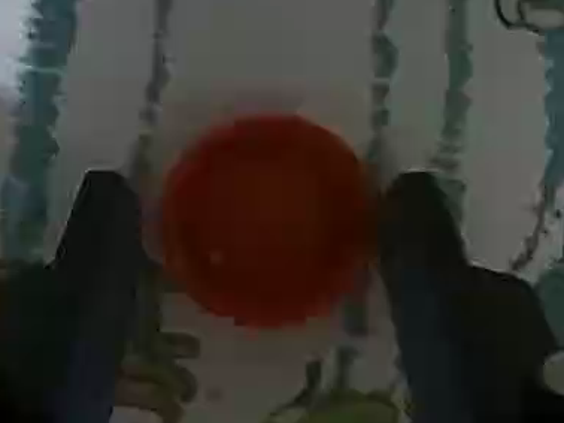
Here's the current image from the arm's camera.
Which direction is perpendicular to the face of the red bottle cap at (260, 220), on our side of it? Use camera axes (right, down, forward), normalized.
[0.02, 0.17, -0.99]
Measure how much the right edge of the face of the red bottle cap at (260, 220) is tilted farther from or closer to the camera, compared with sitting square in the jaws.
0 degrees
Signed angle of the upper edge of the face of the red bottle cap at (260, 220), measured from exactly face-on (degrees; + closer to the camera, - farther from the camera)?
10
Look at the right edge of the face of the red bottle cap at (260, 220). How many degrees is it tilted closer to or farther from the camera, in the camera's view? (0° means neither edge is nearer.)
0 degrees
